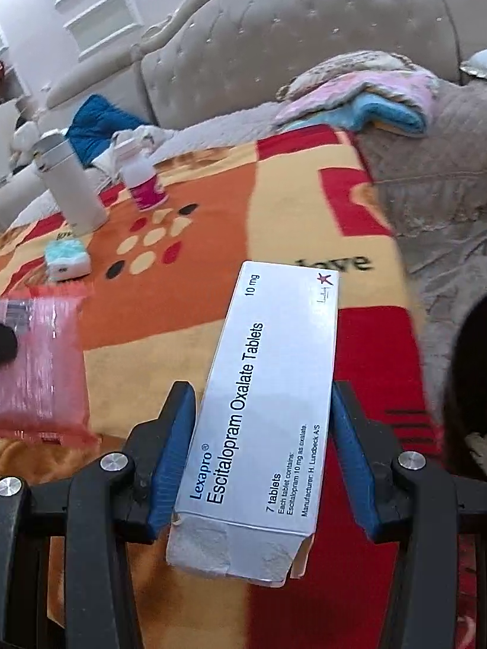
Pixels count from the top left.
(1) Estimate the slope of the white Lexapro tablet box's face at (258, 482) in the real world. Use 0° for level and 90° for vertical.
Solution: 16°
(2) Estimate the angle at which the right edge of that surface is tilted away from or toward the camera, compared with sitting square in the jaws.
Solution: toward by 7°
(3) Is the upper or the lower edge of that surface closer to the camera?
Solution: lower
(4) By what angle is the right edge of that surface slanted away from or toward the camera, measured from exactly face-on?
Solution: toward by 7°
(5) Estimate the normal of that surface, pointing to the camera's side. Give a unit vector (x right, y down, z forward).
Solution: [-0.15, -0.56, -0.81]
